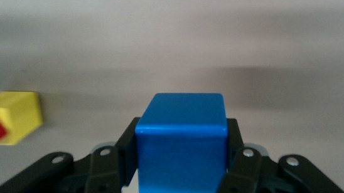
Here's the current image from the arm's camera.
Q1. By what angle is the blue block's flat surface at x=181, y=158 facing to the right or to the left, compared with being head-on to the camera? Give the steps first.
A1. Normal (right, down, forward): x=-0.14, y=0.36, z=-0.92
Result: To the left by 7 degrees.

